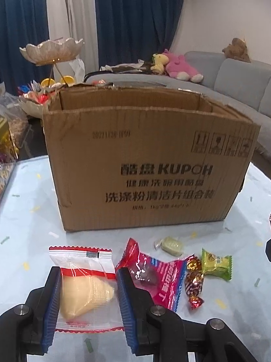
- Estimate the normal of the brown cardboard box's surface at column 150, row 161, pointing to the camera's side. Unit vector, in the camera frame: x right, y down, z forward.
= x=0.19, y=0.57, z=-0.80
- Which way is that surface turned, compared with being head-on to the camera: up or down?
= Down
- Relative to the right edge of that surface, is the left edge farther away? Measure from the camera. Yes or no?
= No
